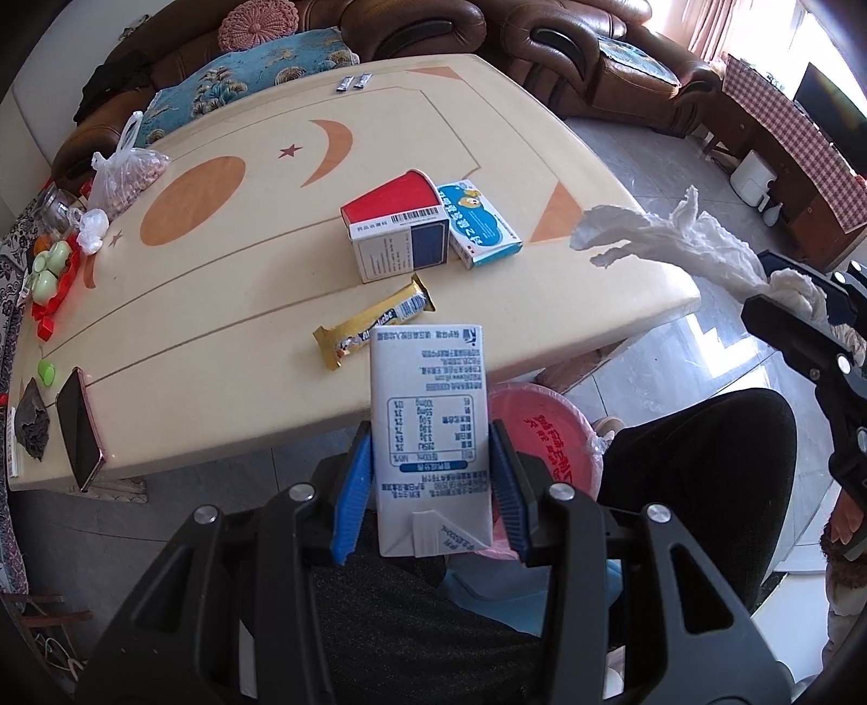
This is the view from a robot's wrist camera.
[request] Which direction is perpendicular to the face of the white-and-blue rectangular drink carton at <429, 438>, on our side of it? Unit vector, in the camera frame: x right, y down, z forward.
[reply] [0.07, -0.22, -0.97]
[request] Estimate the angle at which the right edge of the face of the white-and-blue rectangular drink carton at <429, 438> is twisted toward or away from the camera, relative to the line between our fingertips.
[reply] Away by 3°.
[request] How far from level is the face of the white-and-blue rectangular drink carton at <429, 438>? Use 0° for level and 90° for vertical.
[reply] 10°.
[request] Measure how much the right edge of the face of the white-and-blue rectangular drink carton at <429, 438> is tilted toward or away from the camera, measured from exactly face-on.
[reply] Away by 4°.
